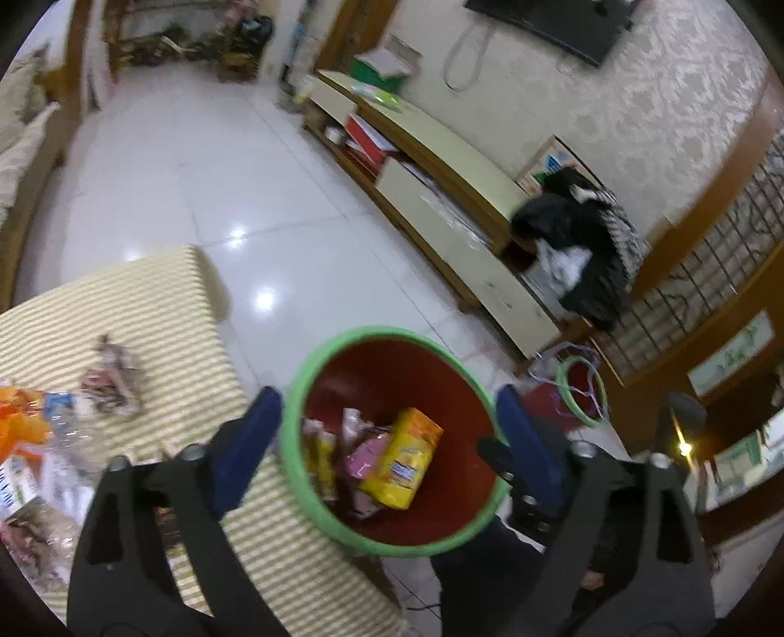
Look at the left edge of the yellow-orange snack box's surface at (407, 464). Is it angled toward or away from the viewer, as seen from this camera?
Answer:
Toward
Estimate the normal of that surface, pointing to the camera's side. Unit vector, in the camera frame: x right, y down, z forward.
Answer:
x=0.41, y=-0.47, z=-0.78
